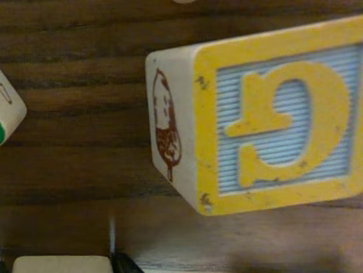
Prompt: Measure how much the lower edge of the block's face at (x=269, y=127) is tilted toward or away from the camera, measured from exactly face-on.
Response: 12° away

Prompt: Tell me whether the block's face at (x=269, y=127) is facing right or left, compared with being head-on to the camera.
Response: right

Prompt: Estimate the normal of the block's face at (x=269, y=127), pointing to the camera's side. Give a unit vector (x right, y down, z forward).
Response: x=0.34, y=0.19, z=-0.92

